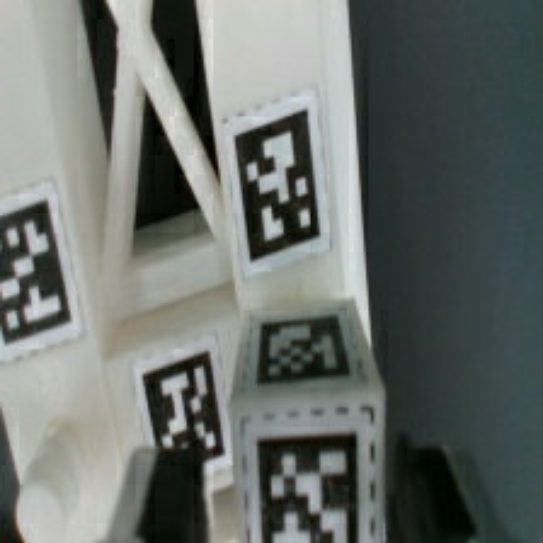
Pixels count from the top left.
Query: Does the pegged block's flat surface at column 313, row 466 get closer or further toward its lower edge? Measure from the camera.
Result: further
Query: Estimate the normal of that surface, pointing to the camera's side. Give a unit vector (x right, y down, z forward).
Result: x=-0.01, y=0.32, z=-0.95
